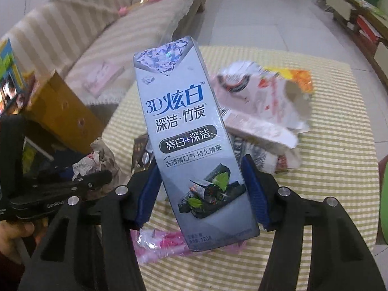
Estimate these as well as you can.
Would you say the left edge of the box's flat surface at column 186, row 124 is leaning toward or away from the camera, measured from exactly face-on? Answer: away from the camera
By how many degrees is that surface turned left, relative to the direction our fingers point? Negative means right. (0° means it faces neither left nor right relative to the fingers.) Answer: 4
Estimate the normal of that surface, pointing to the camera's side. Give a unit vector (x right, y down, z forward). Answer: [-0.11, 0.00, -0.99]
